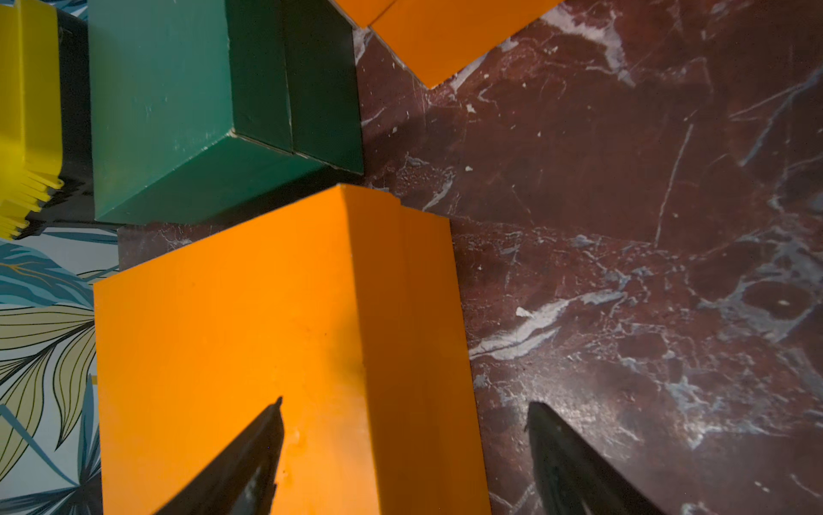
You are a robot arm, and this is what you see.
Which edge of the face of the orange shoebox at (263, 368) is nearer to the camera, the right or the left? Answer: right
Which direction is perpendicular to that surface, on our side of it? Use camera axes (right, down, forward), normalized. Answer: x=-0.47, y=0.03, z=-0.88
